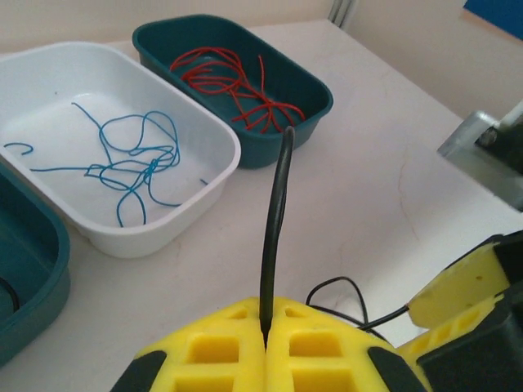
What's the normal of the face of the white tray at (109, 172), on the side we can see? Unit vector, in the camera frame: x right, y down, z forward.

x=0.23, y=-0.60, z=-0.77

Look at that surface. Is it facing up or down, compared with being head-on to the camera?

Up.

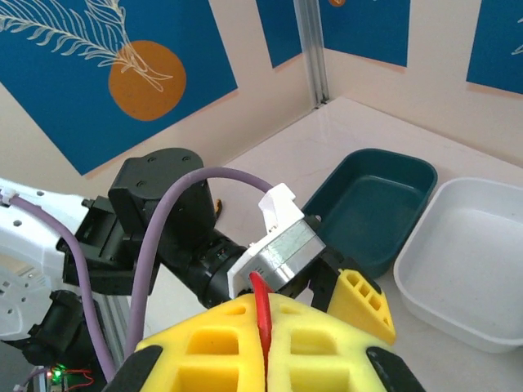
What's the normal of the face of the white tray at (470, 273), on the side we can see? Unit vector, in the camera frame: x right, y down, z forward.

x=-0.27, y=-0.69, z=-0.68

